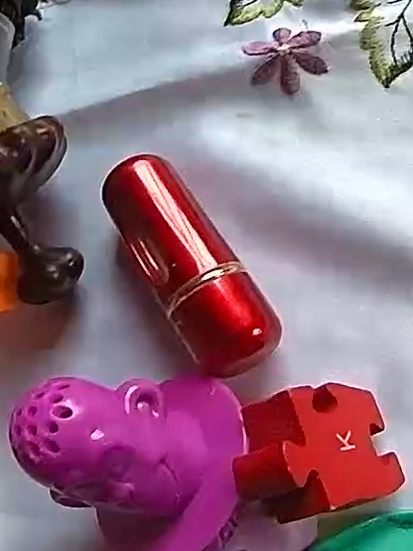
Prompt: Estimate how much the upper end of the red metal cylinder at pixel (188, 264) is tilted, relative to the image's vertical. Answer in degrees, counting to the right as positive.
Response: -31

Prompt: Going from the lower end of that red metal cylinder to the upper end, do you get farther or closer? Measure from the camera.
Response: Farther

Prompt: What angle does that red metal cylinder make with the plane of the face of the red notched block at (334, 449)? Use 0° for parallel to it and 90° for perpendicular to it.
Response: 11°

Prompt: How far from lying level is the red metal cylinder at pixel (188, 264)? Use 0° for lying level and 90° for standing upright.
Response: 1°

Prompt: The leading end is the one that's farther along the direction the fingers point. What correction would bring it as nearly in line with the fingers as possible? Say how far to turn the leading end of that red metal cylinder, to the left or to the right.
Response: Turn it to the right by 32°

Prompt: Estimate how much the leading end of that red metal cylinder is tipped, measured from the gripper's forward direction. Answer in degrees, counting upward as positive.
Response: 31

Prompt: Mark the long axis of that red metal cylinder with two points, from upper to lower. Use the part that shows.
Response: (125, 159) and (253, 368)

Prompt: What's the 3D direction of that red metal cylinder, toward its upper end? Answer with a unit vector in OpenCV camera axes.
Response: x=-0.49, y=-0.80, z=0.34

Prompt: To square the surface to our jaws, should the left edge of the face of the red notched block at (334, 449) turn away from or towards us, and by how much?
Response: Turn it away from us by 41°

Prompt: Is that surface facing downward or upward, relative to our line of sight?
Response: Upward

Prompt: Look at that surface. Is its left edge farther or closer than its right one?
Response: Closer

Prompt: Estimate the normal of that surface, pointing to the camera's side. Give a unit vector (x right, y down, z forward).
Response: x=0.68, y=-0.43, z=-0.60

